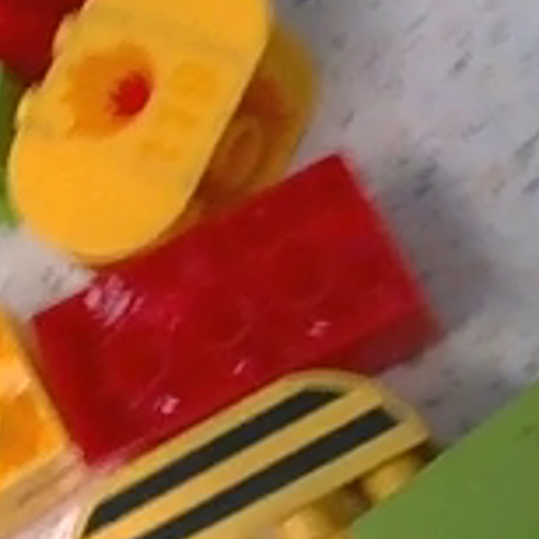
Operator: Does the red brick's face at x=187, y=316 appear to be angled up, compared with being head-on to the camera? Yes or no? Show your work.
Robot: Normal (right, down, forward): [-0.26, -0.24, -0.94]
Result: Yes.
